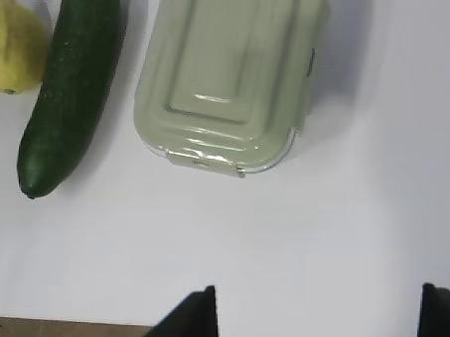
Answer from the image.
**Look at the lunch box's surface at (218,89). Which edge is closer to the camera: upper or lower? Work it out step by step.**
Normal (right, down, forward): [-0.32, -0.23, -0.92]
Result: lower

